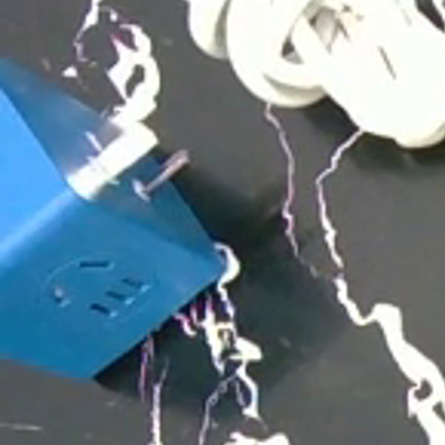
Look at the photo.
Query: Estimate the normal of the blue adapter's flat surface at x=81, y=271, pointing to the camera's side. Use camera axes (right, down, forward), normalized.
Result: x=0.41, y=0.65, z=-0.63
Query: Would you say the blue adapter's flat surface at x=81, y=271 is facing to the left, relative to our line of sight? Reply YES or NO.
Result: NO
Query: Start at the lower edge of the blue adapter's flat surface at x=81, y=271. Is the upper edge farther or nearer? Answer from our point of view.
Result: nearer
